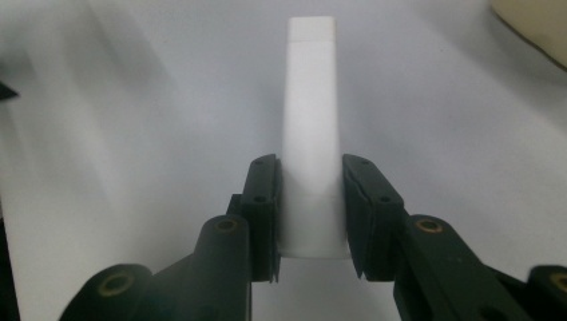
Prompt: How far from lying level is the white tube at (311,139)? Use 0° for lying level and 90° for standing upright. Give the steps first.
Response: Ends: lower (313,256); upper (309,17)
Axis, upper to lower (right, down, forward): x=0.00, y=0.98, z=-0.22
Up: x=-0.16, y=-0.31, z=-0.94
Result: 6 deg

